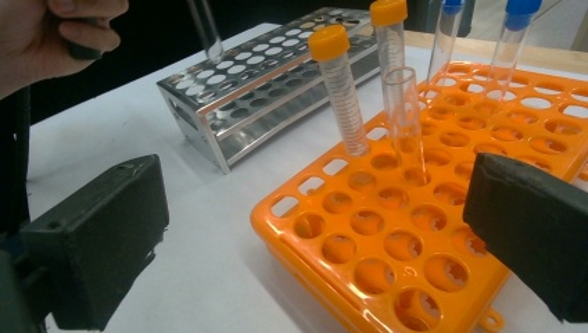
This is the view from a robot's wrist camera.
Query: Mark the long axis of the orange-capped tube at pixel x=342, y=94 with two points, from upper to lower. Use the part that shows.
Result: x=324, y=28 and x=359, y=155
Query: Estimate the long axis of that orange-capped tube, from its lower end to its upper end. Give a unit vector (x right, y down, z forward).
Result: x=-0.34, y=-0.69, z=-0.64
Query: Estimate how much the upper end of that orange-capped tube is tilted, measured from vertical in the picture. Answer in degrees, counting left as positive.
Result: 16
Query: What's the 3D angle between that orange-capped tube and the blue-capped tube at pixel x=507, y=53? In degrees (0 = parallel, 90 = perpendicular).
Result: 10 degrees
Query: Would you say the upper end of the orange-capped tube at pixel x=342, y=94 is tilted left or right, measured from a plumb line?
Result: Left
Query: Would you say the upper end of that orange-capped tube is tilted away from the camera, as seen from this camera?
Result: No
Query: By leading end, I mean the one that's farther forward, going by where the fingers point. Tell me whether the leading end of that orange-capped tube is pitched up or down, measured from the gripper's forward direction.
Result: Down
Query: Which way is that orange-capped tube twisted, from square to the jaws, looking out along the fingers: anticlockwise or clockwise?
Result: Anticlockwise
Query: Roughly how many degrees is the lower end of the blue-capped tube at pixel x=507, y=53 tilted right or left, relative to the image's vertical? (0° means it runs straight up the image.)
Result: Left by 18 degrees
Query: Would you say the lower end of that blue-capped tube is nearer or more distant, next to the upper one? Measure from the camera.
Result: More distant
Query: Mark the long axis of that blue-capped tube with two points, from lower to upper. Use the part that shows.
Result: x=492, y=99 and x=525, y=0
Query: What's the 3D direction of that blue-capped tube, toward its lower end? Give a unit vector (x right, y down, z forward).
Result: x=0.24, y=0.60, z=0.76
